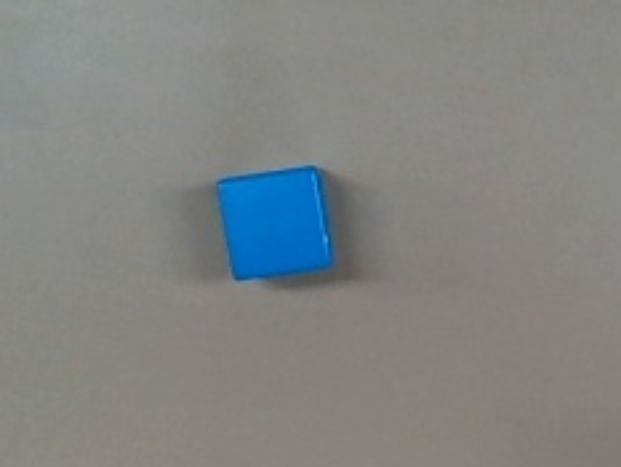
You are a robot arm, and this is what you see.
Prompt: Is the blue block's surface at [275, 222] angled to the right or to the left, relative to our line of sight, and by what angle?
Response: to the left by 7 degrees

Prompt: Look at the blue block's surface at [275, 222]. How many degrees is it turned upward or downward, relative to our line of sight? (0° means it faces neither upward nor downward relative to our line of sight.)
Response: downward by 2 degrees

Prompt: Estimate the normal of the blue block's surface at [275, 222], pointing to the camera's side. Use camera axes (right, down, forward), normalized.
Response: [-0.09, 0.04, -1.00]

